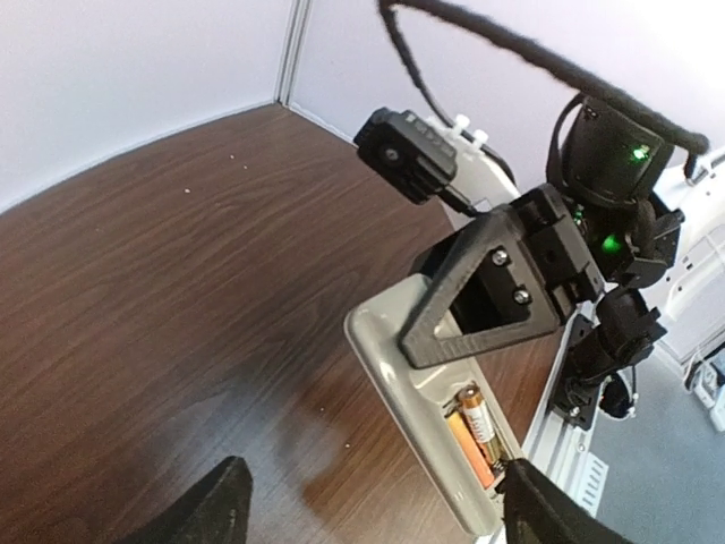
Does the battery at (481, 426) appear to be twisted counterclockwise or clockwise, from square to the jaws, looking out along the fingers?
Counterclockwise.
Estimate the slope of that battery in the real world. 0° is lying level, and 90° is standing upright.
31 degrees.
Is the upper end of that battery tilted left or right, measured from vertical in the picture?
Left.
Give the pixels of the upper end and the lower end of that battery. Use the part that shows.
(465, 387) and (497, 466)
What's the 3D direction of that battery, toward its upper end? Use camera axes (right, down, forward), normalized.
(-0.42, -0.91, -0.03)
